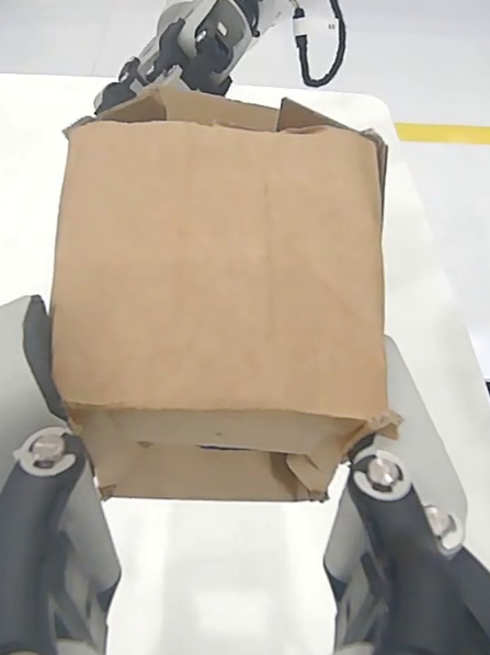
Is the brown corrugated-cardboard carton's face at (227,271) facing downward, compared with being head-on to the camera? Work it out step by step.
Normal (right, down, forward): (0.06, -0.28, -0.96)
Result: No
